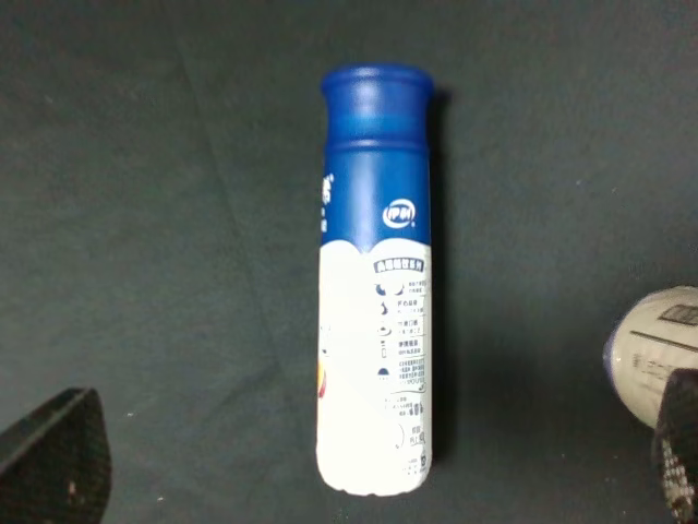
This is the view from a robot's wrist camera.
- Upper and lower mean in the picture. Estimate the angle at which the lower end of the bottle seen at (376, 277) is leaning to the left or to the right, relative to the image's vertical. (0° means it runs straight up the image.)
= 0°
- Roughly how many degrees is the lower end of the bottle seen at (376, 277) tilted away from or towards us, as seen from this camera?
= away from us by 3°
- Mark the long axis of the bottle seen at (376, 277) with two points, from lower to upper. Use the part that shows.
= (376, 495) and (377, 63)
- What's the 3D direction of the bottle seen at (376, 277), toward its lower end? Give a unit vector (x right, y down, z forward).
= x=0.00, y=1.00, z=0.02
